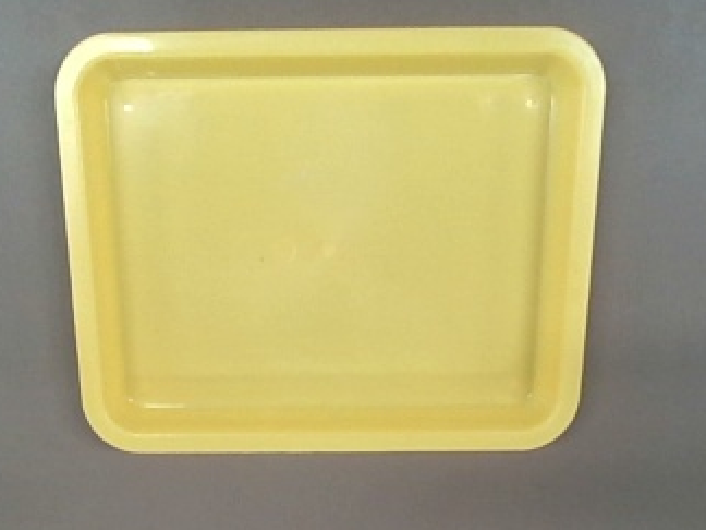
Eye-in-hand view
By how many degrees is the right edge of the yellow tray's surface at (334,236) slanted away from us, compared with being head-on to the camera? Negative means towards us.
1
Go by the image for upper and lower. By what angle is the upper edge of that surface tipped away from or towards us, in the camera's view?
5° towards us
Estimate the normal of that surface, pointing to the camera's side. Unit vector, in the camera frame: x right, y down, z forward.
x=0.04, y=0.12, z=-0.99
